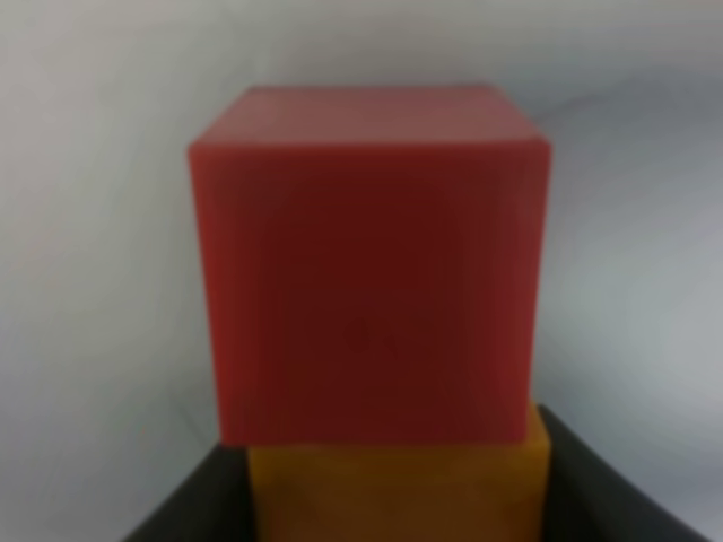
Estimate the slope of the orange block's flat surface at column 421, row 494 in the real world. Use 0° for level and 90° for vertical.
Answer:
4 degrees.
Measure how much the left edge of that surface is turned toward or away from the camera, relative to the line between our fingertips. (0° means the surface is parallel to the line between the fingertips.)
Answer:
1 degree toward the camera.
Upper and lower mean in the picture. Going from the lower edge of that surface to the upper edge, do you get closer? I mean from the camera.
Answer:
Yes.
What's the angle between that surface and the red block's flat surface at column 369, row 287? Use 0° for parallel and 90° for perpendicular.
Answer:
2 degrees.
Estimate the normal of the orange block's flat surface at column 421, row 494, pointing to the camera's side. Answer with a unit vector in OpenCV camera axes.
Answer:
x=0.02, y=0.35, z=-0.94
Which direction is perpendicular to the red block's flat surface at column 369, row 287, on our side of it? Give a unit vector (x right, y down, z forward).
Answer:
x=0.02, y=0.39, z=-0.92
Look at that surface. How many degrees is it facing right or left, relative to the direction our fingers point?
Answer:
1 degree right.
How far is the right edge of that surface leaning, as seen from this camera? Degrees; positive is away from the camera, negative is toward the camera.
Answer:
2
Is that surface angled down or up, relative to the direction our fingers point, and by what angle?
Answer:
1 degree down.
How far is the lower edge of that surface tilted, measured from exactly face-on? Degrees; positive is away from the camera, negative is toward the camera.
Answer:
24
